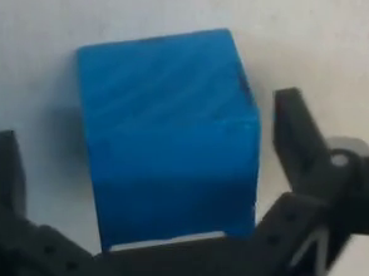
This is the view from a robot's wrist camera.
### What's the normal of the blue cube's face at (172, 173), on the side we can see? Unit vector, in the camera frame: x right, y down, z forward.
x=0.10, y=0.55, z=-0.83

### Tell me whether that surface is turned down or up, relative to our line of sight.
down

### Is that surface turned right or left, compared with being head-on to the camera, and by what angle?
right by 6 degrees

